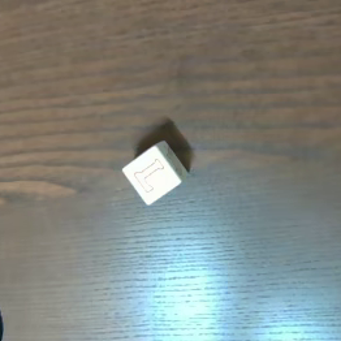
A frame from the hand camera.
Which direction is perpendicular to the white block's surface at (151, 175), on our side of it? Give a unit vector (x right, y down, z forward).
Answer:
[-0.20, 0.17, -0.96]
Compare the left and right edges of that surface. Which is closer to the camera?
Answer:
right
